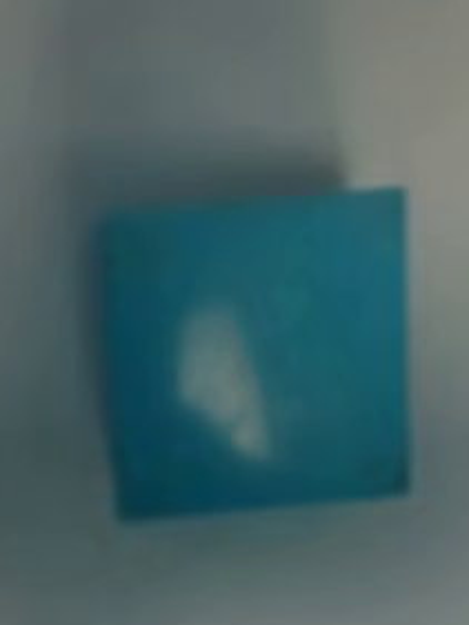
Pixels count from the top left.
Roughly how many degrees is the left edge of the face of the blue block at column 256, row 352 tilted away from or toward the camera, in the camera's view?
1 degree toward

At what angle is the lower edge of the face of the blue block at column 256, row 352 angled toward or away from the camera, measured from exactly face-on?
4 degrees away

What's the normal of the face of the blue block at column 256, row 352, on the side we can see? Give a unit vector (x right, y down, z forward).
(0.00, 0.04, -1.00)

